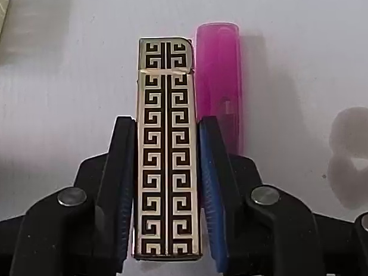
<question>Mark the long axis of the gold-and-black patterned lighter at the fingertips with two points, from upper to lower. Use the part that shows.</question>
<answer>(164, 38) and (169, 260)</answer>
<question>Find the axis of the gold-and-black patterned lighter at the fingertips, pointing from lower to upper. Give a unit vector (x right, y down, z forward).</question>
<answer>(-0.05, -0.90, 0.44)</answer>
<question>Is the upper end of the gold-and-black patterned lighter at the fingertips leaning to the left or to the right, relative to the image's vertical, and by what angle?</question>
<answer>left by 1°</answer>
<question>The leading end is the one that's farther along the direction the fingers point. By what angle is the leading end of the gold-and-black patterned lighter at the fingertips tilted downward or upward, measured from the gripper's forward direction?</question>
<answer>up by 33°</answer>
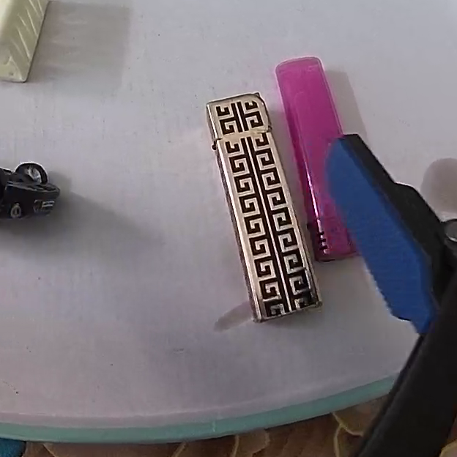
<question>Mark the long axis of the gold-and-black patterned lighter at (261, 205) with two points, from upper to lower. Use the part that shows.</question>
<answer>(234, 95) and (285, 315)</answer>
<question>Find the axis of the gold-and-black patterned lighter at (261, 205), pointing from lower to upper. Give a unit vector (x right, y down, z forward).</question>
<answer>(-0.19, -0.96, 0.20)</answer>
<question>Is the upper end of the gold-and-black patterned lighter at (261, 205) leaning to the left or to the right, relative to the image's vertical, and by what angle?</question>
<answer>left by 13°</answer>
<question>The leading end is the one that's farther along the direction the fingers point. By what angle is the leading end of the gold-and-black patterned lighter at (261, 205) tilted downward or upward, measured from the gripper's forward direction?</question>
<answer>up by 35°</answer>
